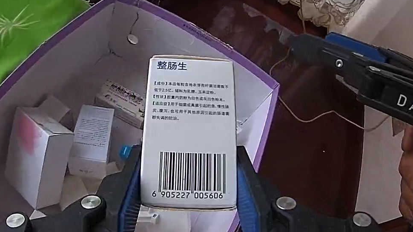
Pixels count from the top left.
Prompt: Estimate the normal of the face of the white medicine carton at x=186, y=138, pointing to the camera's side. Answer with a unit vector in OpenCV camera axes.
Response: (0.13, -0.31, -0.94)

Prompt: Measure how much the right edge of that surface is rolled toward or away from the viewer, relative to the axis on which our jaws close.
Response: Away from the viewer by 2°.

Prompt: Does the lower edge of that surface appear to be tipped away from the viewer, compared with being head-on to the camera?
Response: No.

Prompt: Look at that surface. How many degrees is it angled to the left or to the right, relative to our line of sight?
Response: To the right by 3°.

